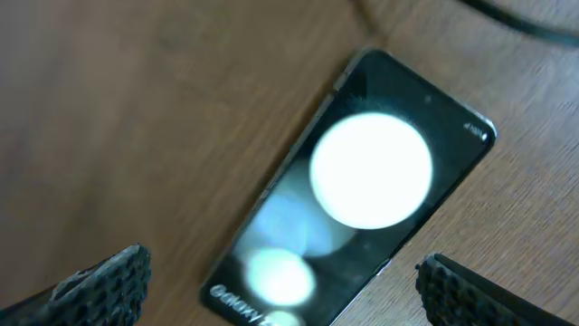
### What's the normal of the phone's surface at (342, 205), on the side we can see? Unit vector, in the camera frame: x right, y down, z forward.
[-0.16, 0.21, -0.96]

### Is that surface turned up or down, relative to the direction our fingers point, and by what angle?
13 deg up.

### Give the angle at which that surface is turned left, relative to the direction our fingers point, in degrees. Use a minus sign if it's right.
9

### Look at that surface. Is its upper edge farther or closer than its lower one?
Closer.

